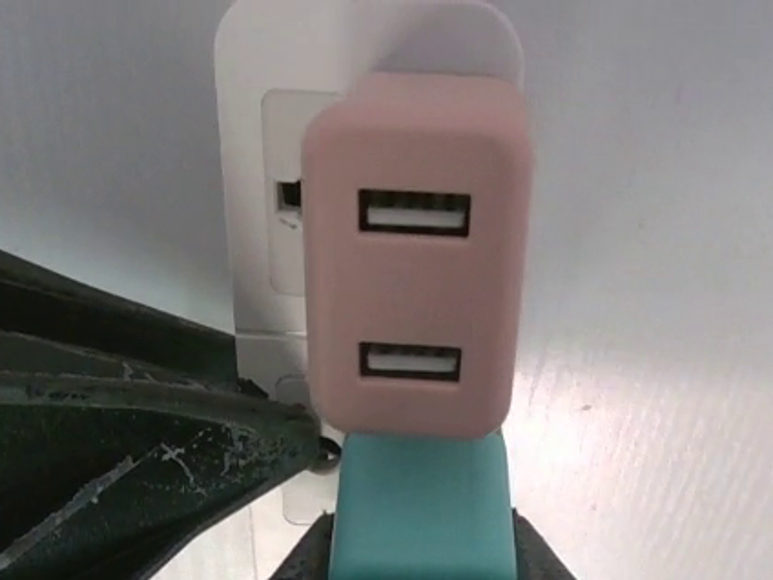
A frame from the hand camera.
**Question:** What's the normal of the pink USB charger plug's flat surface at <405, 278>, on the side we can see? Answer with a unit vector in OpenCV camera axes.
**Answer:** x=-0.04, y=0.32, z=-0.95

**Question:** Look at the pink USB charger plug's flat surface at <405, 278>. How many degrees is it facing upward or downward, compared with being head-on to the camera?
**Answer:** down by 18 deg

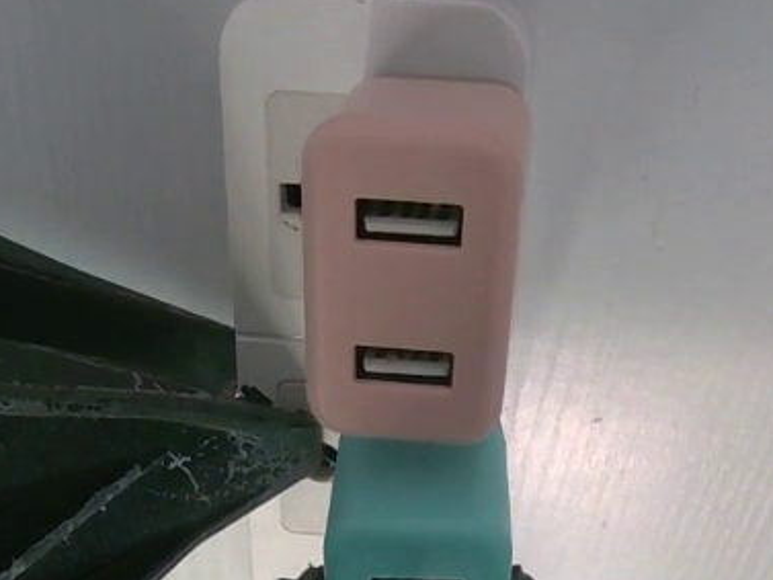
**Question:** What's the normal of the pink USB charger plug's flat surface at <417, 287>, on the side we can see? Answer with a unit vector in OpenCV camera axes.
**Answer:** x=-0.14, y=0.29, z=-0.95

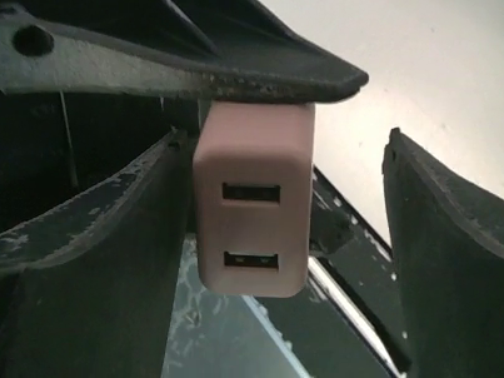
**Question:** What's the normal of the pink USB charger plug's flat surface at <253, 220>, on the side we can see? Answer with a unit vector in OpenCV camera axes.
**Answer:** x=-0.12, y=0.49, z=-0.86

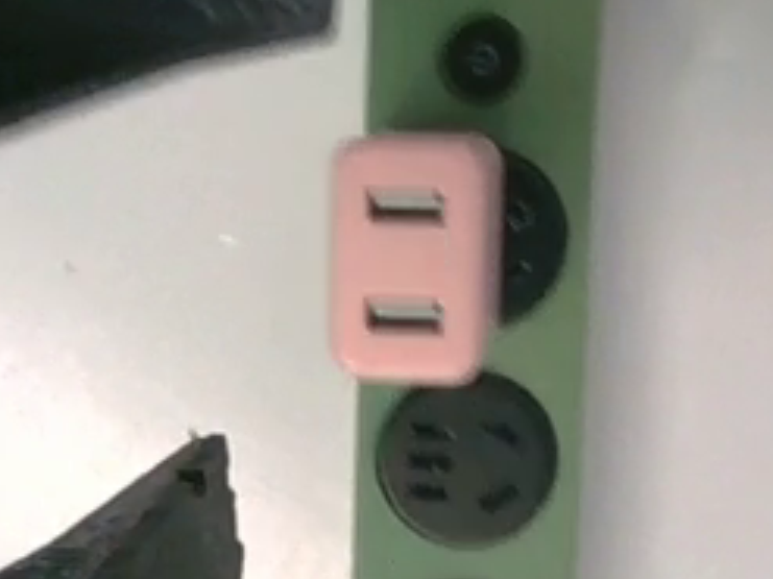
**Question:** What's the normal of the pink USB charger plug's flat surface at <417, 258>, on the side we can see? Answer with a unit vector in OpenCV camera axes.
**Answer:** x=-0.12, y=0.11, z=-0.99

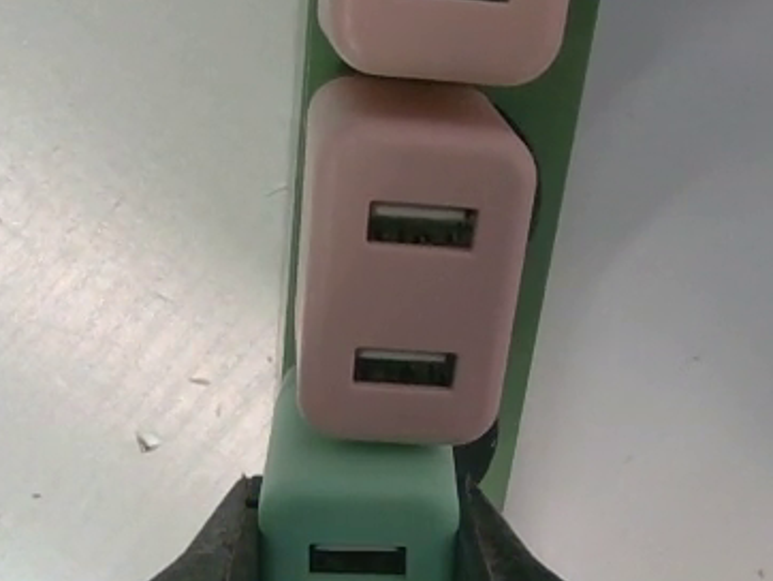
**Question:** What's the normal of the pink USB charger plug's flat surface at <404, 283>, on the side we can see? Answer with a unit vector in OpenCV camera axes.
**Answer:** x=0.10, y=0.29, z=-0.95

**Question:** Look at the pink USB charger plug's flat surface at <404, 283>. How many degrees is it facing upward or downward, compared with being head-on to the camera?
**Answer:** down by 17 deg

